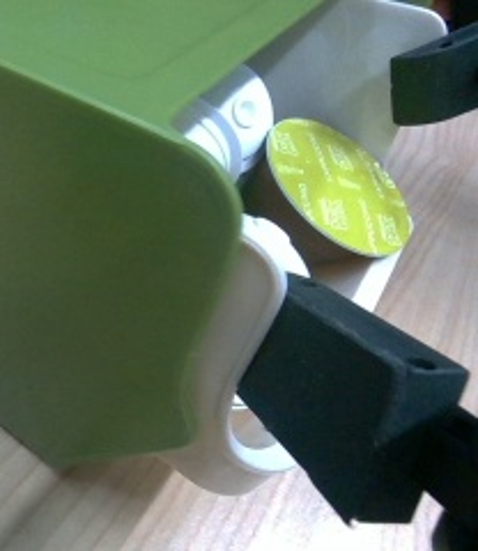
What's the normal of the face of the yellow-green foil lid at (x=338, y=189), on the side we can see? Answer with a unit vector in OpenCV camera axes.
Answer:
(0.59, -0.43, -0.68)
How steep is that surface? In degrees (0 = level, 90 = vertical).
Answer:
20°
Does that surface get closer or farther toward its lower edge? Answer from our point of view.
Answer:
Closer
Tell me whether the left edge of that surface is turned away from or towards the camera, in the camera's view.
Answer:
Towards
